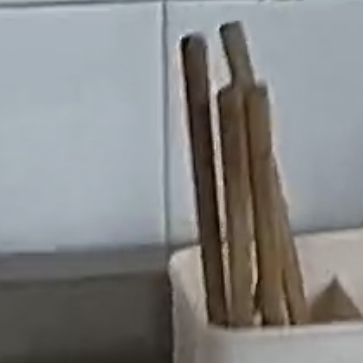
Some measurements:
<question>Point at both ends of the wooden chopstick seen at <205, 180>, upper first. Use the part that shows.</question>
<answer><192, 33> and <219, 326></answer>
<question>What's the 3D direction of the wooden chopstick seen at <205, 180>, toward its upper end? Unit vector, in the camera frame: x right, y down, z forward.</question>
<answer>(-0.09, -0.76, -0.64)</answer>
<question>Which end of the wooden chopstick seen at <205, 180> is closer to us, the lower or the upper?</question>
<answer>the upper end</answer>
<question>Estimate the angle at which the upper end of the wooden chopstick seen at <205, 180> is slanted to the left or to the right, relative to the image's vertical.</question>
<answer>to the left by 5 deg</answer>
